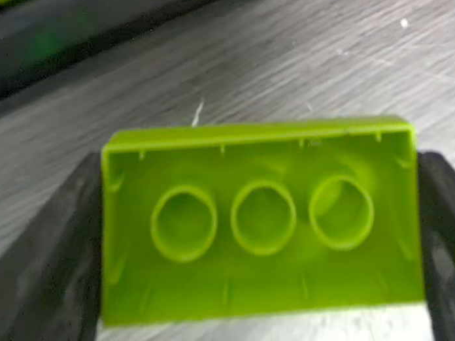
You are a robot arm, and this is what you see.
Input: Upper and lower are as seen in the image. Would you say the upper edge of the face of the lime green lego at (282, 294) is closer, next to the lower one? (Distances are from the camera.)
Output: Yes
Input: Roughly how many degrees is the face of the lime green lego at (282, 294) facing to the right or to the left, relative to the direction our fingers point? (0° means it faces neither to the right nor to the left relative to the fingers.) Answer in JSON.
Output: {"direction": "right", "degrees": 1}
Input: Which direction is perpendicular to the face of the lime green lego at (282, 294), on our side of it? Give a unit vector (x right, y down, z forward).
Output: [-0.04, 0.34, -0.94]
